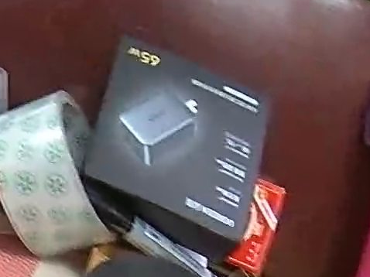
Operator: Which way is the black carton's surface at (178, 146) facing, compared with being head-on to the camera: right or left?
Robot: Right.
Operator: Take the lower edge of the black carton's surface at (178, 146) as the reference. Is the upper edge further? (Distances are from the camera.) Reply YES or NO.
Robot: YES
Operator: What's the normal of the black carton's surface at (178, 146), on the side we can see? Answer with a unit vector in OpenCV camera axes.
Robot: x=0.24, y=-0.41, z=-0.88
